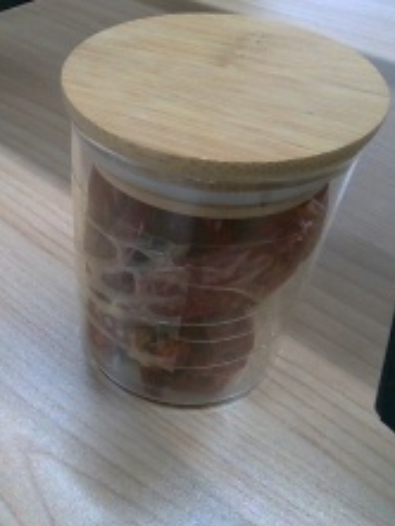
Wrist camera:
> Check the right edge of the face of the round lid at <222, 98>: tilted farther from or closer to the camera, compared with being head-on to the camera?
farther from the camera
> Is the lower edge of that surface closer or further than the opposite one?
closer
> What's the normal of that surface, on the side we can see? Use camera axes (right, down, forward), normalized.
x=0.13, y=-0.70, z=-0.71
